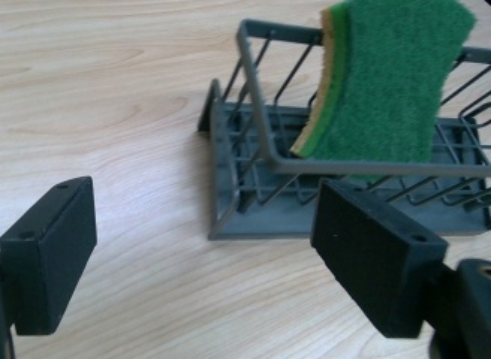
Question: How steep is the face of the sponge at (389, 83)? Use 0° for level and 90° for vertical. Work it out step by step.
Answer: Normal (right, down, forward): x=0.31, y=0.24, z=-0.92
Up: x=0.37, y=-0.45, z=-0.81
Result: 41°.

